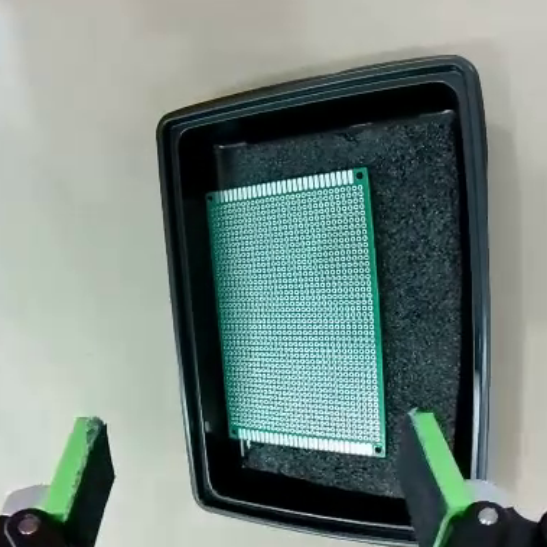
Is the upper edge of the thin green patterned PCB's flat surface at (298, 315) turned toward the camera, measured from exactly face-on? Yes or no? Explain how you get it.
Normal (right, down, forward): (-0.45, 0.08, -0.89)
Result: yes
